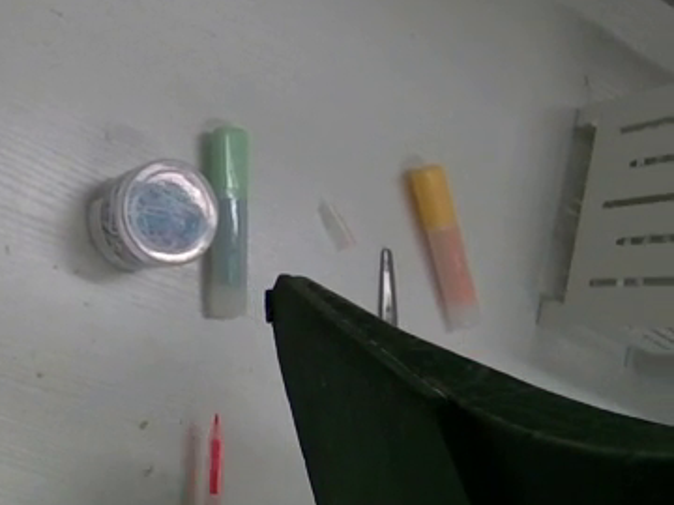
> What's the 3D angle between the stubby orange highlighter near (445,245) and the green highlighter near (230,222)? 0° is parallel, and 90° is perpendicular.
19 degrees
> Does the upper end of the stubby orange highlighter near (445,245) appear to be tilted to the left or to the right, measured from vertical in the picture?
Left
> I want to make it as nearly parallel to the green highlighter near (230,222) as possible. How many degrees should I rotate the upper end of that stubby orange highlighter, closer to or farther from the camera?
Turn it 13 degrees farther from the camera
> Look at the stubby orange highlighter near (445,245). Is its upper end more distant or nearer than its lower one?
Nearer
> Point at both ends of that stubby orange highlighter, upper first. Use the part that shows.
(422,165) and (468,327)
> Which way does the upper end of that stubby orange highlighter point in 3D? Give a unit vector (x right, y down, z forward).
x=-0.25, y=-0.95, z=-0.17
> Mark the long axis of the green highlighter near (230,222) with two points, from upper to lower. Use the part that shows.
(231,126) and (229,319)
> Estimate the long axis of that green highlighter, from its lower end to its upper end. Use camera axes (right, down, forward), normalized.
x=0.01, y=-1.00, z=0.01
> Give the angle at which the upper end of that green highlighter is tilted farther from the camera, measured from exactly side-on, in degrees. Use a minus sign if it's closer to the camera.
3
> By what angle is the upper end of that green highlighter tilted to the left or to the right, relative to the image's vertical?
0 degrees
